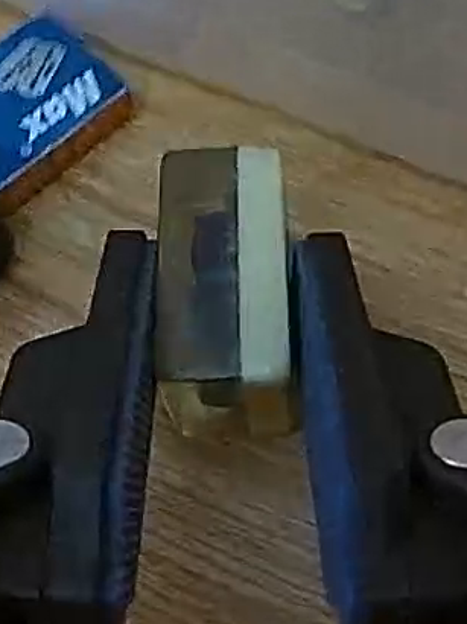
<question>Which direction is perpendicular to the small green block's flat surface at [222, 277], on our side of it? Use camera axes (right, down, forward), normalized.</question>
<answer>(-0.15, -0.43, -0.89)</answer>
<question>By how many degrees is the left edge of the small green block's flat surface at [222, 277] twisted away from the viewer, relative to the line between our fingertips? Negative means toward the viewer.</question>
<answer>10</answer>
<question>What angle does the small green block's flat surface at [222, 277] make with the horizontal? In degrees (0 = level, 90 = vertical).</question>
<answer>4°</answer>
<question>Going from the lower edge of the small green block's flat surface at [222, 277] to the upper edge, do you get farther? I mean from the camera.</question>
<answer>Yep</answer>
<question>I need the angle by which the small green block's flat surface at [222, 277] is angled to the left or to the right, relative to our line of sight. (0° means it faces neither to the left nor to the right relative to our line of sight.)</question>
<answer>10° left</answer>
